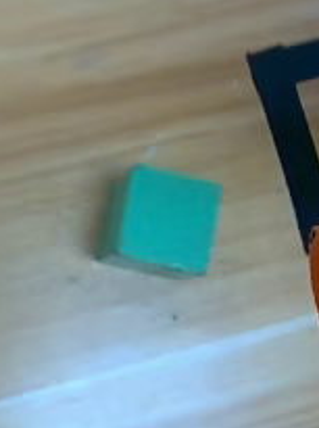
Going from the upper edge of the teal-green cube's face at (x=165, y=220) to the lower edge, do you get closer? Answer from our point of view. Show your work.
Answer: Normal (right, down, forward): (0.27, -0.15, -0.95)
Result: Yes
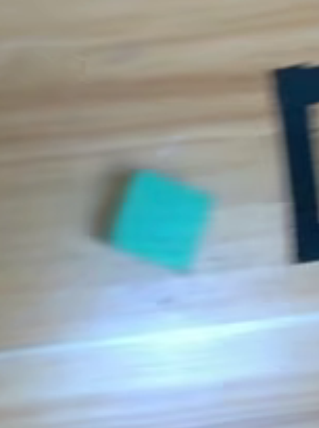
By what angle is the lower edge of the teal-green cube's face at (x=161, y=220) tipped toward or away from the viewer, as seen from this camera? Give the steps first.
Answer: Normal (right, down, forward): (0.16, -0.02, -0.99)
Result: 1° toward
